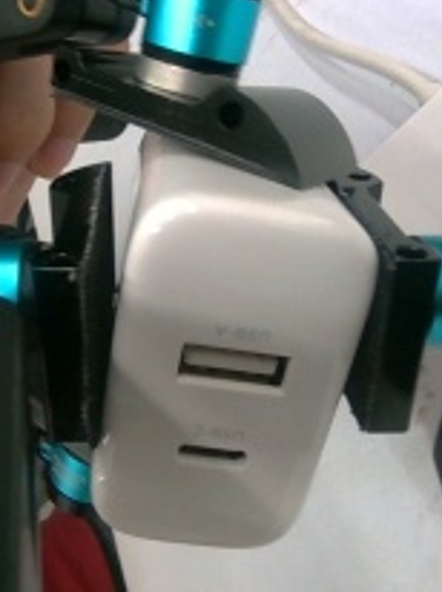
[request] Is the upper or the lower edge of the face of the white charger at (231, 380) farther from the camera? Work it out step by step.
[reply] Normal (right, down, forward): (0.06, 0.41, -0.91)
Result: The lower edge
